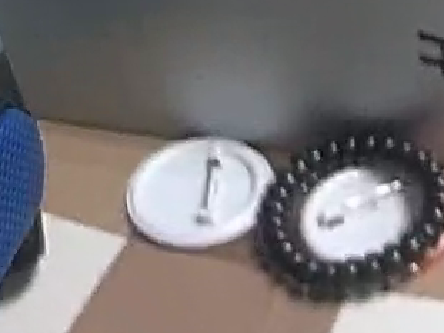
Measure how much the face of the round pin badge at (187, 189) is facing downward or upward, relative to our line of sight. 45° upward
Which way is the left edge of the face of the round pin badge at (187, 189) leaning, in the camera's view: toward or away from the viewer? away from the viewer
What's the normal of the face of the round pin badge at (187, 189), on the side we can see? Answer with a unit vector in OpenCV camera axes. x=-0.17, y=-0.71, z=-0.68
